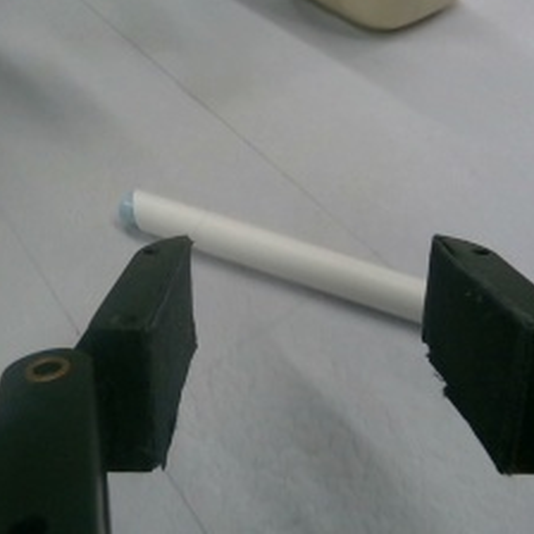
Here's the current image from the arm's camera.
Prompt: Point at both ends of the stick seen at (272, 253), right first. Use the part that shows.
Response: (427, 303) and (120, 204)

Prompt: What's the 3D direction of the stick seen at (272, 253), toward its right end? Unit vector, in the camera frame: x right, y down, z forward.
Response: x=0.94, y=0.31, z=-0.16

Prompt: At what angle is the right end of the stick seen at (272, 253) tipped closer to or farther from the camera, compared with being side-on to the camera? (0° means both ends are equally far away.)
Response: Closer by 10°.

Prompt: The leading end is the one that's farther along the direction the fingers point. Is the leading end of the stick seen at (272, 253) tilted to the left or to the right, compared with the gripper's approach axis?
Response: Left.

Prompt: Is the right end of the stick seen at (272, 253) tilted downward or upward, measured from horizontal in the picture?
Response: Down.

